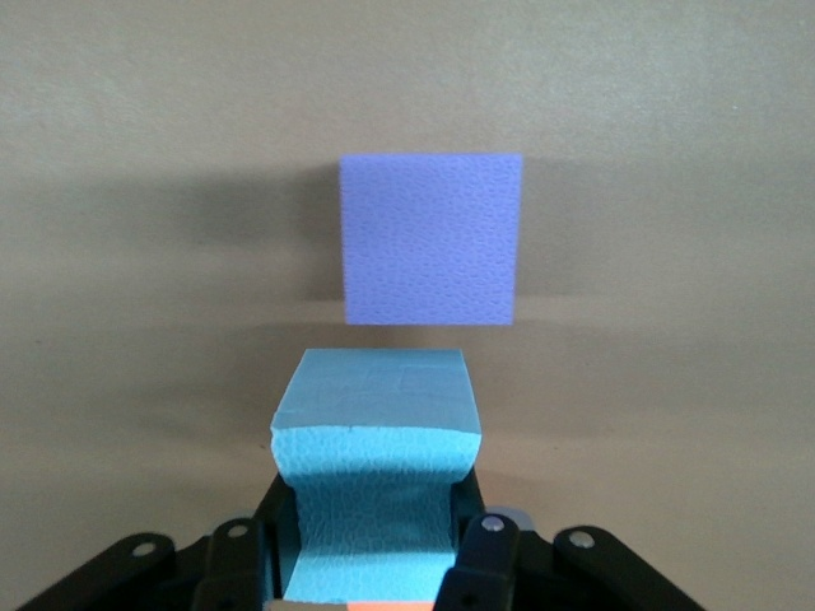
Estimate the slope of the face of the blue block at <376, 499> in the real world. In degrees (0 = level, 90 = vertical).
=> 5°
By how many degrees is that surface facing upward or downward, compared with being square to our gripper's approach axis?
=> down by 7°
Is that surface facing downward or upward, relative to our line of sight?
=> down
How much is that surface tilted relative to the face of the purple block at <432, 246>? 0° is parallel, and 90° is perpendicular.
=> 4°
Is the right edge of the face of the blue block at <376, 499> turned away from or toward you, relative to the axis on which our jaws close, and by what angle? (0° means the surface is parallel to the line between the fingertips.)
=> toward by 1°
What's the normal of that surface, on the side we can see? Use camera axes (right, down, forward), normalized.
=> [-0.02, 0.23, -0.97]
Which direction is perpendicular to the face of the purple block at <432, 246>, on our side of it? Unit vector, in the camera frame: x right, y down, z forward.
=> [-0.03, 0.29, -0.96]
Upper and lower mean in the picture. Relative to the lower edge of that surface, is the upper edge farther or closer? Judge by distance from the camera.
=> closer
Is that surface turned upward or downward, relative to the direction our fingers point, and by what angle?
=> down by 11°
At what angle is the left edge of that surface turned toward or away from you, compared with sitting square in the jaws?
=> away by 2°
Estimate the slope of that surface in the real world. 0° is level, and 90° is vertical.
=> 1°
